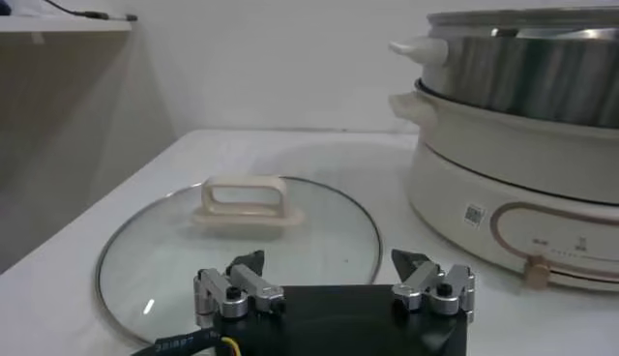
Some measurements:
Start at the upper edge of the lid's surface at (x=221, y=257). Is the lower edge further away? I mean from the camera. nope
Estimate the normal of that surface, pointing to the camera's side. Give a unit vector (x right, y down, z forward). [0.00, -0.89, -0.46]
